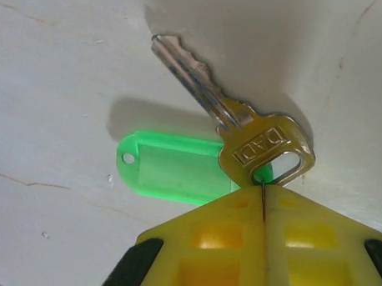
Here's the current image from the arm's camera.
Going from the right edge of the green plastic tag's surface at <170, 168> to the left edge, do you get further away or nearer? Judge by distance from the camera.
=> further away
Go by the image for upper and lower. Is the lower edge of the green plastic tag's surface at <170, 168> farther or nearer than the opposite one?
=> farther
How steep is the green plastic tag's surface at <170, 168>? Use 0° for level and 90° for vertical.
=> 3 deg
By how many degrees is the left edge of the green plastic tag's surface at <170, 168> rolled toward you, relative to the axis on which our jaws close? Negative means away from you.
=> -10
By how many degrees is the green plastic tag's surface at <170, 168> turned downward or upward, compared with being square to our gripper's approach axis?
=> upward by 3 deg
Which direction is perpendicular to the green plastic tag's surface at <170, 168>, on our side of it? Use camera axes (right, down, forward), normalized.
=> (-0.36, 0.53, -0.77)
